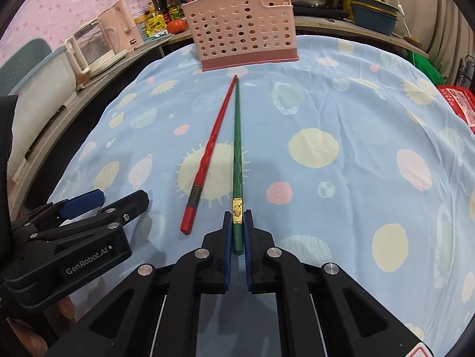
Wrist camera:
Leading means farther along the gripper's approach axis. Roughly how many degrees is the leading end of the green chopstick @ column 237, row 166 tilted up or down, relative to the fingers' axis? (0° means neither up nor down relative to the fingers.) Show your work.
Ends: upper column 237, row 78; lower column 238, row 254
Axis, lower to upper (right, down, forward): [0.00, -0.81, 0.59]
Fingers: [0.00, -0.29, 0.96]
Result: Up by 37 degrees
